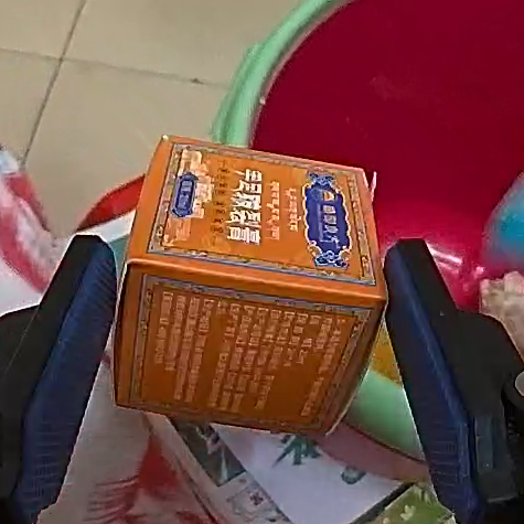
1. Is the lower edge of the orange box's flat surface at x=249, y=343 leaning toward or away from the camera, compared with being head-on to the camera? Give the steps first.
Normal (right, down, forward): x=-0.02, y=0.66, z=-0.75
Result: Away
